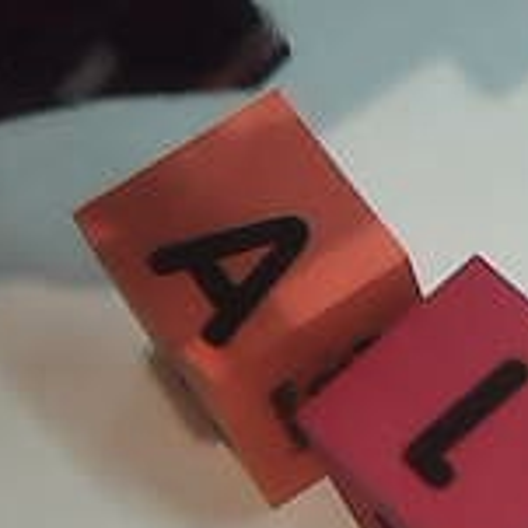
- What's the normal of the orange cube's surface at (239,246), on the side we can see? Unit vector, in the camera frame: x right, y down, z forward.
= [-0.30, -0.56, -0.77]
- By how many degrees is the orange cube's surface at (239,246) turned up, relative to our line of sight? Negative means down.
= 37
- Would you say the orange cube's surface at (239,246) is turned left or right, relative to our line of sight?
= Left.
